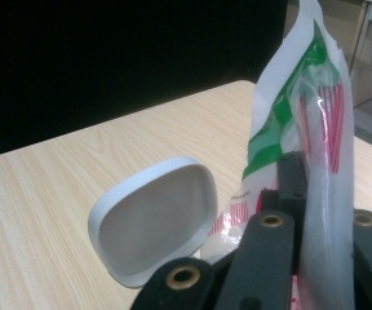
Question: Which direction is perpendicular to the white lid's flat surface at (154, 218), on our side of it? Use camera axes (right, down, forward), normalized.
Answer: (0.59, 0.47, -0.65)

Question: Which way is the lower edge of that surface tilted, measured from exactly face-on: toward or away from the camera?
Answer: Away from the camera.

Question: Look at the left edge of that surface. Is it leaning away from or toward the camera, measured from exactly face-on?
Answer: Toward the camera.

